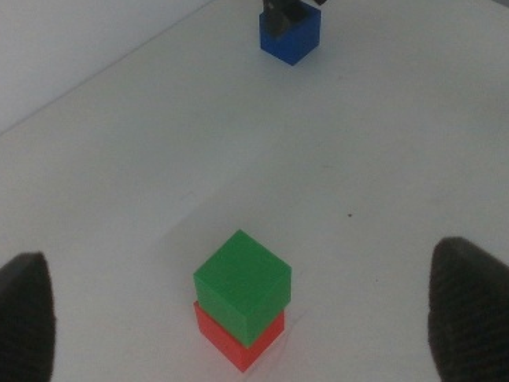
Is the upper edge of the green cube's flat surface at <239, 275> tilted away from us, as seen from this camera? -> yes
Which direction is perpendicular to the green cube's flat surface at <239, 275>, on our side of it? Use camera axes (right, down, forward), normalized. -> x=-0.01, y=-0.48, z=-0.88
